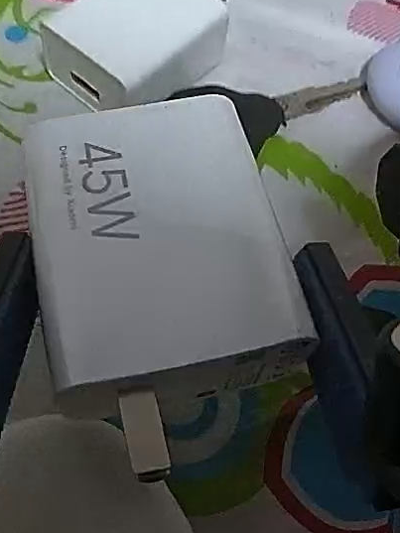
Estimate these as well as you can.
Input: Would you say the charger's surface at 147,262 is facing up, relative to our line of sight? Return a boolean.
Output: True
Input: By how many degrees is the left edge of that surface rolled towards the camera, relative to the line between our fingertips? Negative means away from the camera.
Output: -2
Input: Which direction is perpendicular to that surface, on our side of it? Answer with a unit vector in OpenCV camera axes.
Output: [0.03, -0.41, -0.91]
